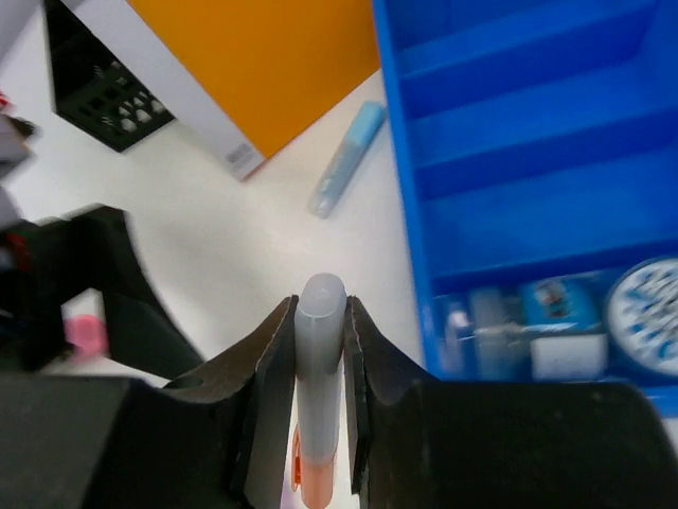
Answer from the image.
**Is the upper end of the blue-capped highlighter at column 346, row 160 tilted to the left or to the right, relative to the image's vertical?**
To the right

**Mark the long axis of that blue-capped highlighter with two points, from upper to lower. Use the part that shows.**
column 378, row 103 and column 315, row 214

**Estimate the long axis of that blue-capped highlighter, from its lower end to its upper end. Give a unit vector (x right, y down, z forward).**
[0.49, -0.87, 0.03]

